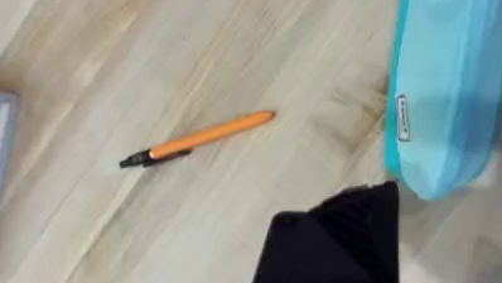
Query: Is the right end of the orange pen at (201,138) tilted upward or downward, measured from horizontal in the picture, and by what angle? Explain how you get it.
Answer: Ends: right (273,112); left (121,167)
Result: Upward by 20°
